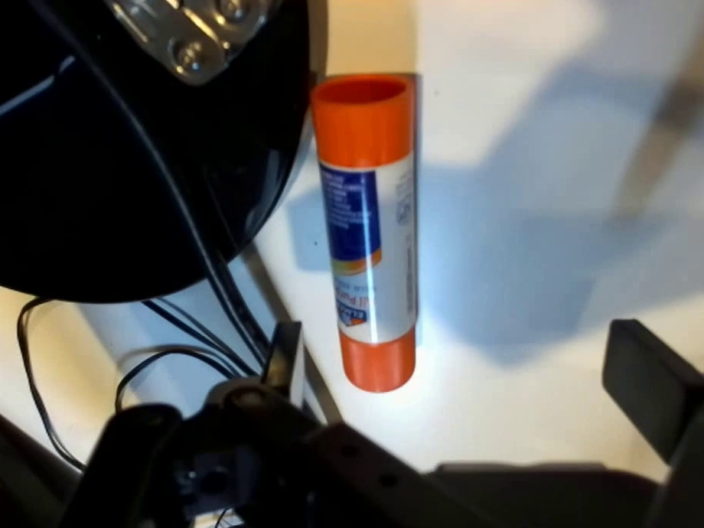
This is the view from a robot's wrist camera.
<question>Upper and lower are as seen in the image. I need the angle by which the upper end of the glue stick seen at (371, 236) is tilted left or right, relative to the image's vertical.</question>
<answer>Left by 5 degrees</answer>
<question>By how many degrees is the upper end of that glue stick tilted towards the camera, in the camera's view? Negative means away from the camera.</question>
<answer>36</answer>
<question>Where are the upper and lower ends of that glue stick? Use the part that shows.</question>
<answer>(358, 75) and (384, 391)</answer>
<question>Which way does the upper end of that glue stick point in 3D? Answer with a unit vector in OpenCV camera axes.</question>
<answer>x=-0.09, y=-0.81, z=-0.58</answer>
